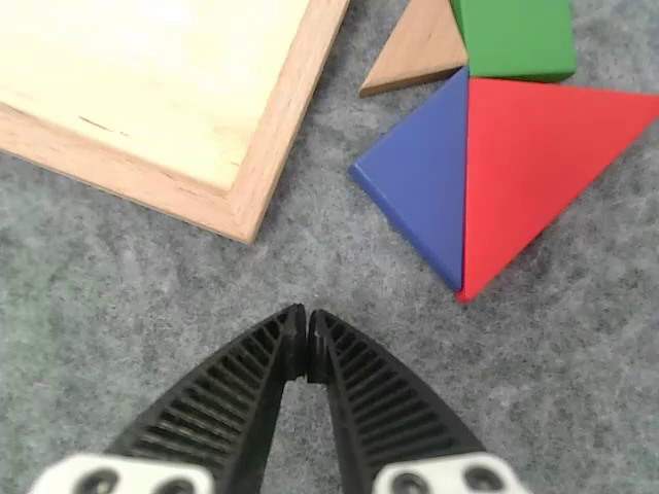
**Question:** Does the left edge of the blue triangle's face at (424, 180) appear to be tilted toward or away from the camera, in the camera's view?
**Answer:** toward

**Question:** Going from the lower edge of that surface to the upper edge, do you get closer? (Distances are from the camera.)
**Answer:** no

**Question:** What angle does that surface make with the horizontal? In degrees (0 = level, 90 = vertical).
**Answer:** 3°

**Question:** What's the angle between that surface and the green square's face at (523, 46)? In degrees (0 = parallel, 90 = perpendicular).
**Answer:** 6°

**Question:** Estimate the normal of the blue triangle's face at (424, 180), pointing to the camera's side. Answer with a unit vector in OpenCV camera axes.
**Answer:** (0.15, -0.09, -0.98)

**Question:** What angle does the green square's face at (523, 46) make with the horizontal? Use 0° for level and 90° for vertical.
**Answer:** 3°

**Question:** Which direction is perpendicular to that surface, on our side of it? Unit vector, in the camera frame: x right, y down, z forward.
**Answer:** (0.06, -0.04, -1.00)

